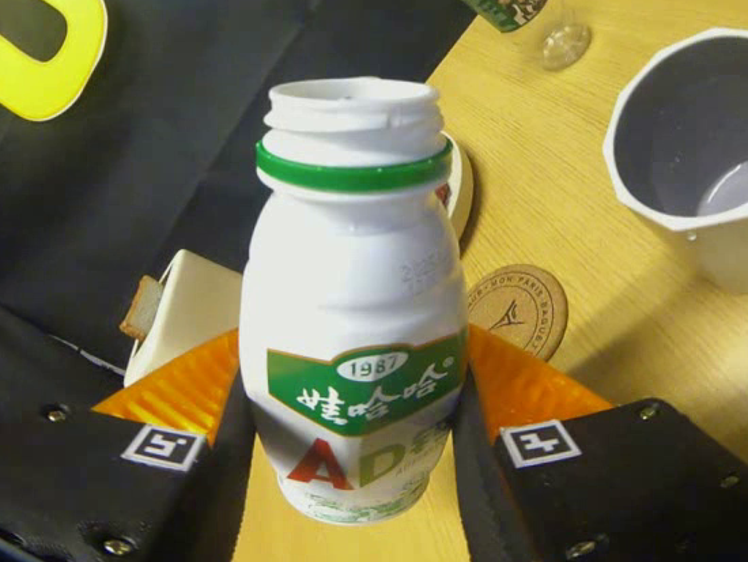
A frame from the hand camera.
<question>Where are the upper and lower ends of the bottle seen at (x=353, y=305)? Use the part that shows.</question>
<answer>(x=356, y=77) and (x=351, y=524)</answer>
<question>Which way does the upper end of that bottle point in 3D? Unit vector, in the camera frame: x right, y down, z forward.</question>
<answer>(0.02, -0.92, -0.39)</answer>
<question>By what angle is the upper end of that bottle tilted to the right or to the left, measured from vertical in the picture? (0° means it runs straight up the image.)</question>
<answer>1° right</answer>
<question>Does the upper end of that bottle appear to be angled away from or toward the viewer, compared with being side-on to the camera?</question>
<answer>toward</answer>
